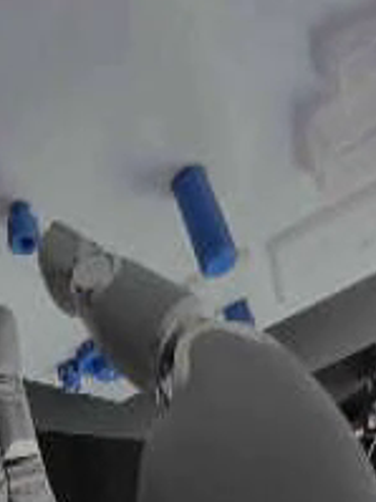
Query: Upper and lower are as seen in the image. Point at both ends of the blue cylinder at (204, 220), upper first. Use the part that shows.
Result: (183, 168) and (223, 272)
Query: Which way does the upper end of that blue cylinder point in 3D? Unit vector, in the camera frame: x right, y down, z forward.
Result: [-0.33, -0.80, 0.50]
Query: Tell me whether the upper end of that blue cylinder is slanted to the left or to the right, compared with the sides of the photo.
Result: To the left
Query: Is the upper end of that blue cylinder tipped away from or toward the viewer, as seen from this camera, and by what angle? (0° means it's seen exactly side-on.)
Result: Away from the viewer by 33 deg
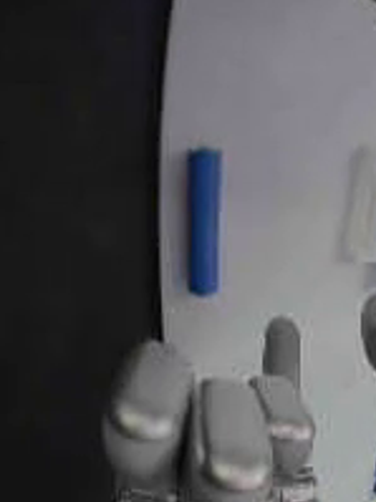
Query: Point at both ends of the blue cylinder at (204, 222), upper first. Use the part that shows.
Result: (206, 149) and (205, 294)
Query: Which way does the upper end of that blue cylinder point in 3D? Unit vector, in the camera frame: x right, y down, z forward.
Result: [-0.04, -0.96, -0.28]
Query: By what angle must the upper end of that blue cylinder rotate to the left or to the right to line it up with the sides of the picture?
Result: Turn it to the left by 1 deg
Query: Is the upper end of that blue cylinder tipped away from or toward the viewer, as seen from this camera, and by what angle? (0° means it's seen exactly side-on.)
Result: Toward the viewer by 13 deg
